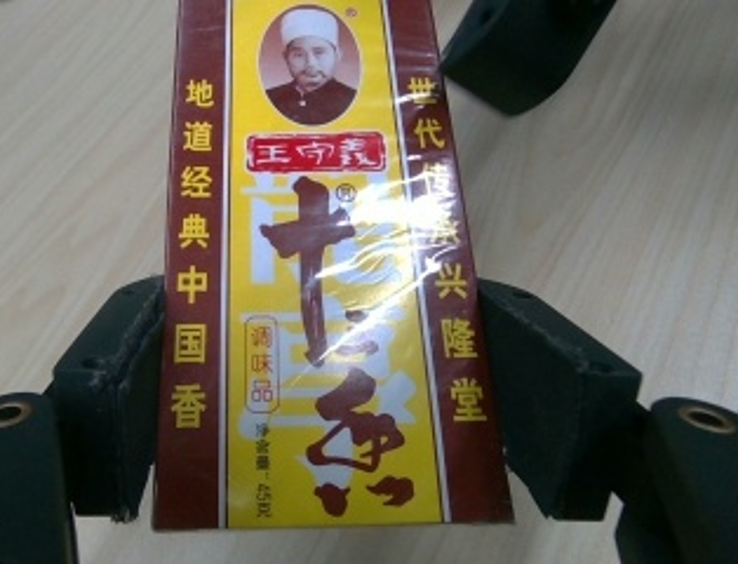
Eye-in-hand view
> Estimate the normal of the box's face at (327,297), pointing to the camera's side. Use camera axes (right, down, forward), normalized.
(0.17, -0.33, -0.93)
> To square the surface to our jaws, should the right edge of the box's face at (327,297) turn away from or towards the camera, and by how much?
0°
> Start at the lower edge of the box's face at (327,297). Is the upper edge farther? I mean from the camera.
yes
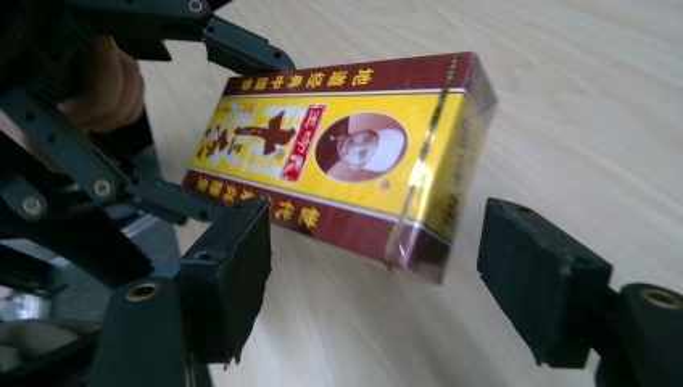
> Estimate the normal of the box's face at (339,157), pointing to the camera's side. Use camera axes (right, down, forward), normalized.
(-0.55, -0.32, -0.77)
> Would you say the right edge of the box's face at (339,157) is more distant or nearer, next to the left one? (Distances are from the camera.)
nearer
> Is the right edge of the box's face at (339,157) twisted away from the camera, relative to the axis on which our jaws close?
no
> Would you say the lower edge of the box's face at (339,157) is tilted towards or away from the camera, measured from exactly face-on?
towards
